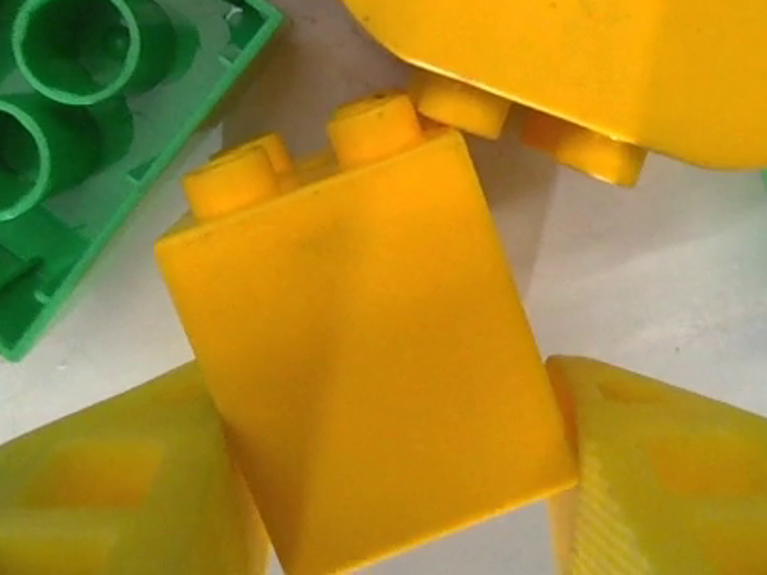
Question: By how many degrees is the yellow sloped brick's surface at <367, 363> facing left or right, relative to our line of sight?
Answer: Left by 2 deg.

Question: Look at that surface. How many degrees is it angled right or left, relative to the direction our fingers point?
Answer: Right by 2 deg.

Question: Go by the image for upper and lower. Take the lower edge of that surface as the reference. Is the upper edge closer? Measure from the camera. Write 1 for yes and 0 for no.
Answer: 1

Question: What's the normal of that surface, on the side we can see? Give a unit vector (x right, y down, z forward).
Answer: [-0.01, 0.24, -0.97]

